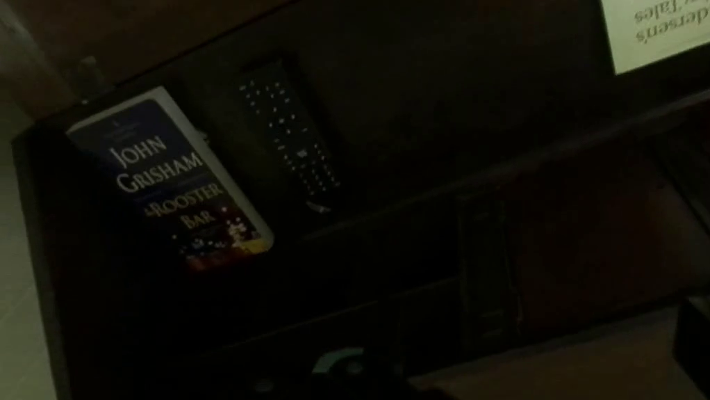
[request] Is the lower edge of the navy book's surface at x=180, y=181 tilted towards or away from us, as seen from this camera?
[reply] Away.
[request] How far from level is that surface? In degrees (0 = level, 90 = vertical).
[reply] 2 degrees.
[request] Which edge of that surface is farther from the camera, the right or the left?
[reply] Left.
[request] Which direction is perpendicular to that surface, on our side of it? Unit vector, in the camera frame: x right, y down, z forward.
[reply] [-0.11, 0.53, -0.84]
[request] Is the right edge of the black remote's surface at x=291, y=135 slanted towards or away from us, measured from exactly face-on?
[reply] Towards.
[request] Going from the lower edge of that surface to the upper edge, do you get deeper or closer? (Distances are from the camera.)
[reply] Closer.
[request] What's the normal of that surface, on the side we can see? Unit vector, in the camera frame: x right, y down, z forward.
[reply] [-0.18, 0.56, -0.81]
